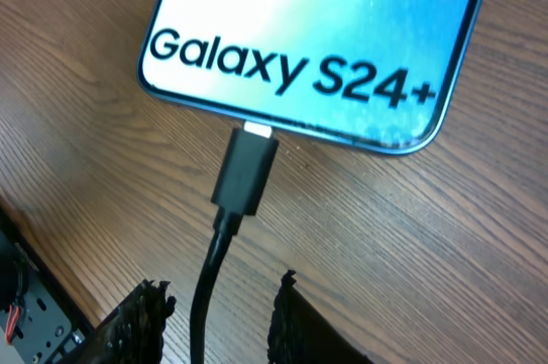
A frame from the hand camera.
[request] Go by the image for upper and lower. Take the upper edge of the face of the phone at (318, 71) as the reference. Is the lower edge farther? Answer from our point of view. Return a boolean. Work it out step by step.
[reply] Normal (right, down, forward): x=-0.18, y=-0.10, z=-0.98
Result: false
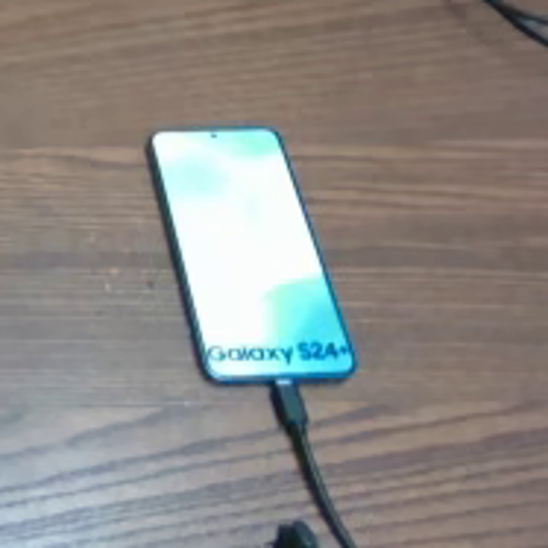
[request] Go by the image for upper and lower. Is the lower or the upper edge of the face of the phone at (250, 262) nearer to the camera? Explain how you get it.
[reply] Normal (right, down, forward): x=0.34, y=-0.53, z=-0.78
Result: lower
